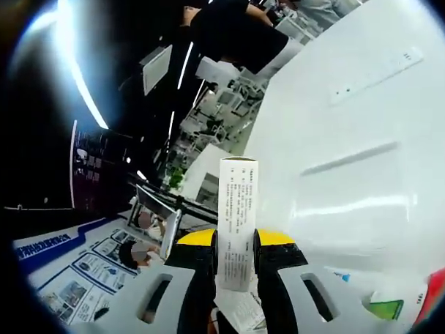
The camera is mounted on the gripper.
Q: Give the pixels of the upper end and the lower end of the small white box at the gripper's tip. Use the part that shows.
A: x=239, y=157 and x=234, y=290
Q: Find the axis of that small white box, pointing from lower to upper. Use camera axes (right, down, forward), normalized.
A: (0.04, -1.00, 0.08)
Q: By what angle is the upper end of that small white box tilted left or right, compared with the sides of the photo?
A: right by 2°
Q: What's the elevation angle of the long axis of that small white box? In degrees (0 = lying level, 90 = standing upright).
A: 22°
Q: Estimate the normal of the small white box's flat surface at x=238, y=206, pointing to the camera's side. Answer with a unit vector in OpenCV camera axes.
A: (-0.17, -0.11, -0.98)
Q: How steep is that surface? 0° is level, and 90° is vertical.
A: 64°
